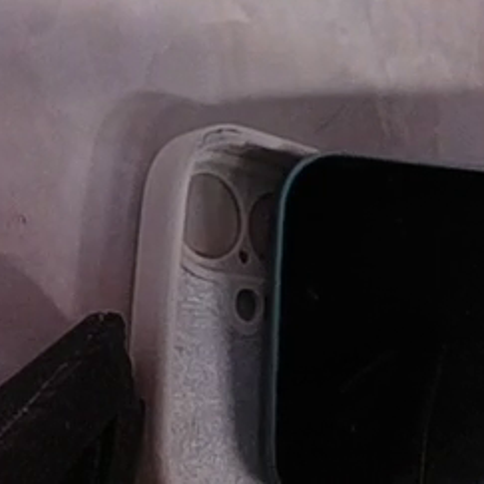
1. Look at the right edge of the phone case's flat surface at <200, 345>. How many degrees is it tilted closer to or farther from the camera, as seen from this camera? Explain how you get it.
Normal (right, down, forward): x=0.64, y=-0.10, z=-0.76
Result: Farther from the camera by 36 deg.
